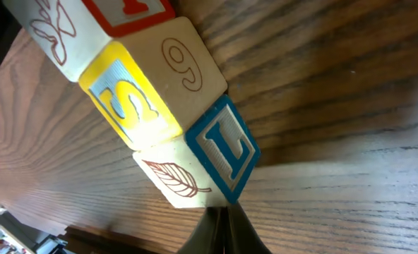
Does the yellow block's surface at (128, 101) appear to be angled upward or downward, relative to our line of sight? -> down
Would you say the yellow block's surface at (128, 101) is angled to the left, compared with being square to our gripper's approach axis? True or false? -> true
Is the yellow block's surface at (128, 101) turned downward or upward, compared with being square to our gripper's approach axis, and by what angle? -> 11 degrees down
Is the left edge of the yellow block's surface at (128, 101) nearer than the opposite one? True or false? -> false
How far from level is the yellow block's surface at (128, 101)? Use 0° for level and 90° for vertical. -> 2 degrees
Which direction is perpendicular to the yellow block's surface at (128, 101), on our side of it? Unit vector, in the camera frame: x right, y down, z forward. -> x=-0.46, y=0.53, z=-0.72
